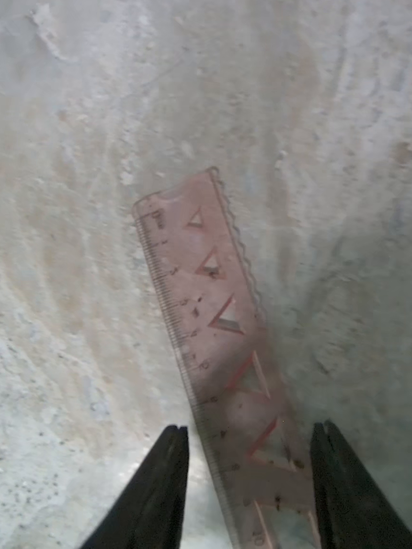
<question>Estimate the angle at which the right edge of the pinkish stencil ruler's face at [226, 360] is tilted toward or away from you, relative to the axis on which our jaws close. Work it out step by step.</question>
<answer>Normal (right, down, forward): (-0.28, -0.02, -0.96)
Line between the fingertips: (0.99, 0.01, -0.12)
Result: 10° toward.</answer>
